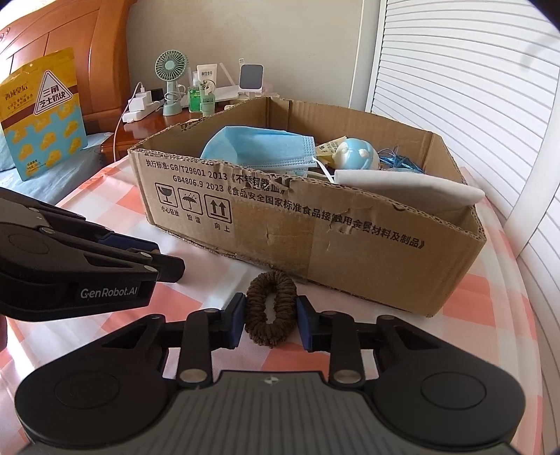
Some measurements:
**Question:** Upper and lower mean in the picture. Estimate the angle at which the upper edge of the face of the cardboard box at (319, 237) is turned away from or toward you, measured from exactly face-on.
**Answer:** Toward by 39 degrees.

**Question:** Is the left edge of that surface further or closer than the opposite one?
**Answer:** Further.

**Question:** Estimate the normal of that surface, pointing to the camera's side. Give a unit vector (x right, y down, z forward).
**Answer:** [-0.39, 0.57, -0.72]

